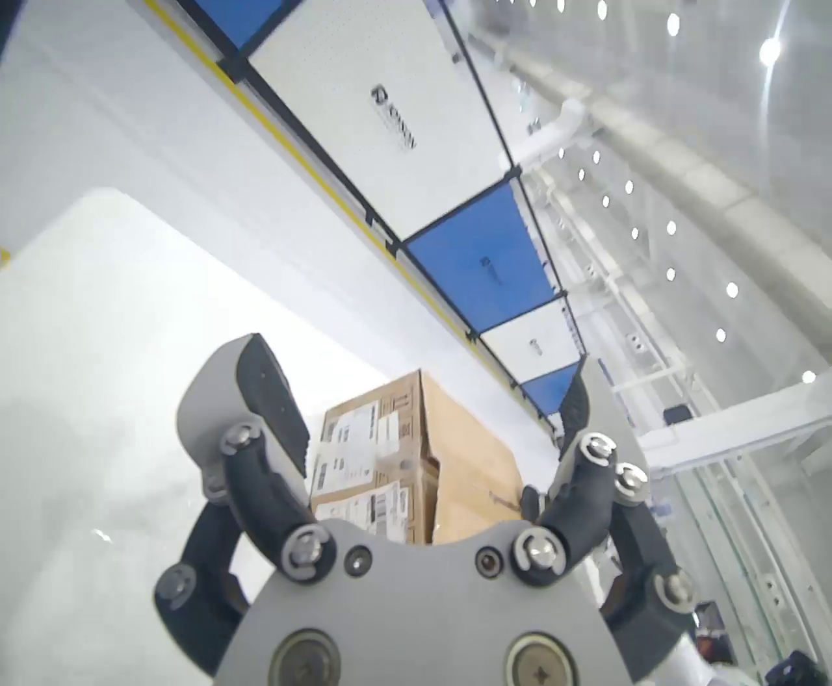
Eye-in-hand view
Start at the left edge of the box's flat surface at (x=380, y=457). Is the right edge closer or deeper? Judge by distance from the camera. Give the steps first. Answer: Normal (right, down, forward): [-0.57, -0.57, -0.60]
Result: closer
